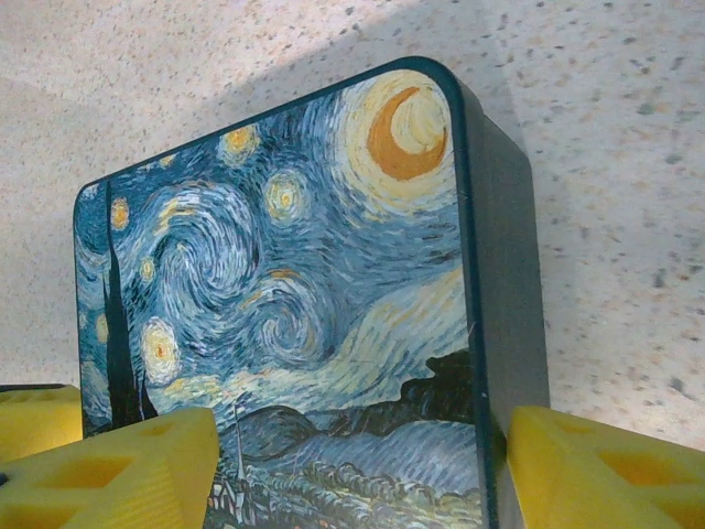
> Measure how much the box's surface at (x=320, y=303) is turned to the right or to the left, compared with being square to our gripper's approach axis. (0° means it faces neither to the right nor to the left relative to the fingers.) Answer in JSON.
{"direction": "left", "degrees": 36}
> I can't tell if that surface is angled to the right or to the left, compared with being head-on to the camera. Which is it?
Left.
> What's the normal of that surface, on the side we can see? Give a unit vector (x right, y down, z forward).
(-0.56, 0.01, -0.83)
